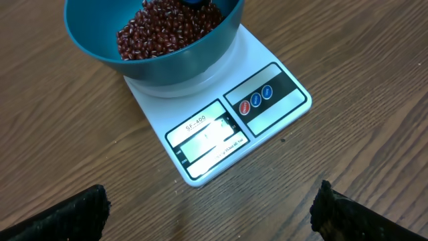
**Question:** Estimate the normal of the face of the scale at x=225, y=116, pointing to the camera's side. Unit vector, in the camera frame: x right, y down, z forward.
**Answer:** (-0.10, -0.30, -0.95)

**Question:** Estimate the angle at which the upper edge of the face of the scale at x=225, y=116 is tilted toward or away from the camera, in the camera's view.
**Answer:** 19° away from the camera

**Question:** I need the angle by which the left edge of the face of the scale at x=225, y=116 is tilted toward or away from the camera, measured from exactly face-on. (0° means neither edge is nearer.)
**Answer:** 3° away from the camera

